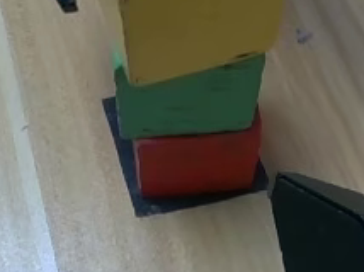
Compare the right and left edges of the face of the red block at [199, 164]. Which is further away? The right edge.
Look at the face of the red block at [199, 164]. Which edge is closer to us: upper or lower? The upper edge.
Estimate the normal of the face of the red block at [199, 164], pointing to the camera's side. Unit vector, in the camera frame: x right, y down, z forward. [0.13, 0.82, -0.56]
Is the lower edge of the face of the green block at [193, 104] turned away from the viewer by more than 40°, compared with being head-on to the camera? Yes.
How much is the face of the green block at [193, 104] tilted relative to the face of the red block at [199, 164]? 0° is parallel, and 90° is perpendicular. 2°.
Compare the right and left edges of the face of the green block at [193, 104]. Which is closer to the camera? The left edge.
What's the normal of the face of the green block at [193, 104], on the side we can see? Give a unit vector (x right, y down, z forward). [0.10, 0.83, -0.55]
